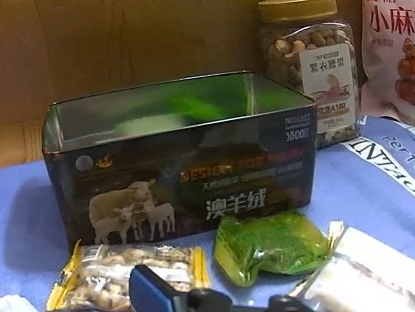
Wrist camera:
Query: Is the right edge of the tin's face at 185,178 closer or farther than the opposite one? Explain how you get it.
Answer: Normal (right, down, forward): (0.35, 0.38, -0.86)
Result: Farther.
